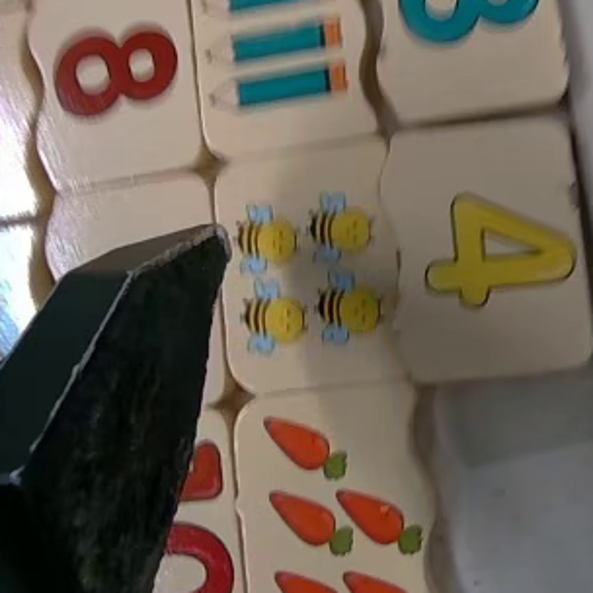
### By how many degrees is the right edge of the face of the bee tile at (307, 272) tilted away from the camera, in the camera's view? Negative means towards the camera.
-16

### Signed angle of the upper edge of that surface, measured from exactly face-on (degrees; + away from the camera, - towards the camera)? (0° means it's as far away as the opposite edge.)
2

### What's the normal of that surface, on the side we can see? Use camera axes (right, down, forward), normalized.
[-0.30, 0.00, -0.96]

